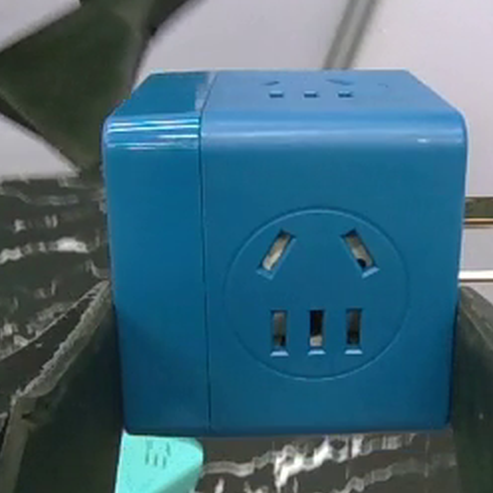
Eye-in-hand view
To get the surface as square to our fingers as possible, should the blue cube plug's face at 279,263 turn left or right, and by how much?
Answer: turn it left by 2 degrees
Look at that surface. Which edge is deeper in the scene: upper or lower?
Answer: lower
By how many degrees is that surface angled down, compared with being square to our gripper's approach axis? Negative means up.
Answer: -35
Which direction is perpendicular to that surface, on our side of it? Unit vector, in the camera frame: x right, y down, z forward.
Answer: x=-0.03, y=0.32, z=-0.95
